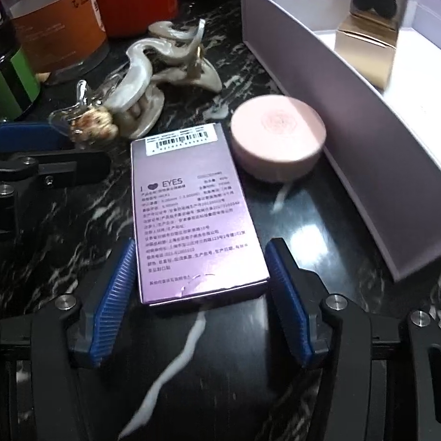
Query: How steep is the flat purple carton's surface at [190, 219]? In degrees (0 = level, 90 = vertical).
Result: 1°.
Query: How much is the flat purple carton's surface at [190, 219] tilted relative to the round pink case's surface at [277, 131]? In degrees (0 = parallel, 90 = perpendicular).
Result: 2°.
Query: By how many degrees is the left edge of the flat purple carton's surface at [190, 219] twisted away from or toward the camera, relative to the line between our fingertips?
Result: Away from the camera by 6°.
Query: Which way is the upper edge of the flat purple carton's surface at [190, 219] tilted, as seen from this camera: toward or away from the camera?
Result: Away from the camera.
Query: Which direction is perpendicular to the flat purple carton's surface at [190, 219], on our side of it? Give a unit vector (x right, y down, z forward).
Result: [-0.04, -0.49, -0.87]
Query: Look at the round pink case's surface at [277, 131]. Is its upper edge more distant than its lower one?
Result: Yep.
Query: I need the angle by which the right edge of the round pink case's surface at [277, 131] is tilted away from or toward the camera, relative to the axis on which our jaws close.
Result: Toward the camera by 7°.
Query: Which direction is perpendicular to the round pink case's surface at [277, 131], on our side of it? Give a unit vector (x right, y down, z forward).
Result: [-0.07, -0.47, -0.88]
